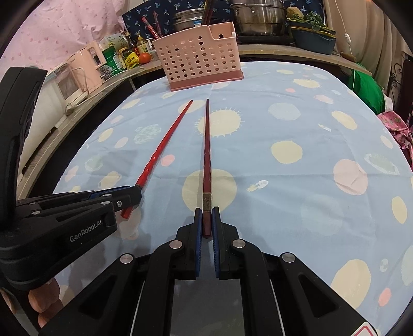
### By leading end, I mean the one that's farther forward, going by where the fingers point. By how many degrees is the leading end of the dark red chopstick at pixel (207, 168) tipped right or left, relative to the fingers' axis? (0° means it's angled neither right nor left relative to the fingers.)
0 deg

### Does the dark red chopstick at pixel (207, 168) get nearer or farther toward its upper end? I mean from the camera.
farther

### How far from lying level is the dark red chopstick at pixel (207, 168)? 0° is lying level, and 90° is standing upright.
1 deg

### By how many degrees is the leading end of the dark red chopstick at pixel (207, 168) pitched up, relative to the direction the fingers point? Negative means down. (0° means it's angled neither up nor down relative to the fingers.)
35

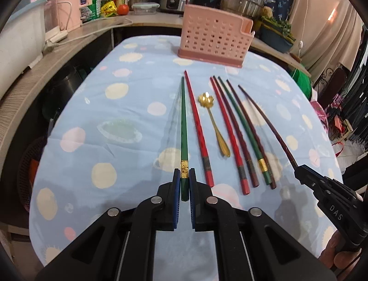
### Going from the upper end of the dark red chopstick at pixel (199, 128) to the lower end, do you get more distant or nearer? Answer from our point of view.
nearer

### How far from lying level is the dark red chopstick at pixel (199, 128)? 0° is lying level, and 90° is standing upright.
0 deg

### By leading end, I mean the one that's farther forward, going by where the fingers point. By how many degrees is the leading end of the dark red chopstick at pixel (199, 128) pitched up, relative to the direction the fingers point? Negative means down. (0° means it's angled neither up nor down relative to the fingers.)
42

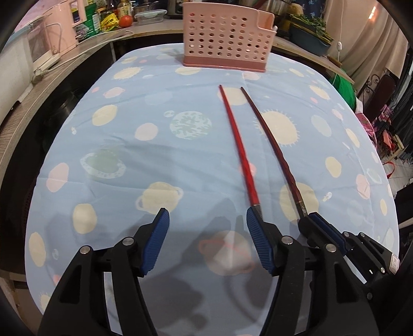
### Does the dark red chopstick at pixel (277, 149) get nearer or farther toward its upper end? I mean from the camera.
farther

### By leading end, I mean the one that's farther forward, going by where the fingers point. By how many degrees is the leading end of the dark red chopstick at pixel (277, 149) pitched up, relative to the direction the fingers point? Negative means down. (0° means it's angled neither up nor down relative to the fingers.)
46

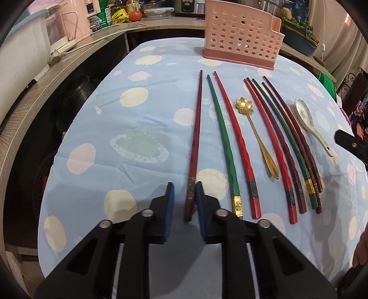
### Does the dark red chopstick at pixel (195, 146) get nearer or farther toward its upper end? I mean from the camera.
farther

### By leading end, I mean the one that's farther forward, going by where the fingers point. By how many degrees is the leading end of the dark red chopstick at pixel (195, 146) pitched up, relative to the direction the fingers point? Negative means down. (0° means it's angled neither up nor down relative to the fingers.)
45

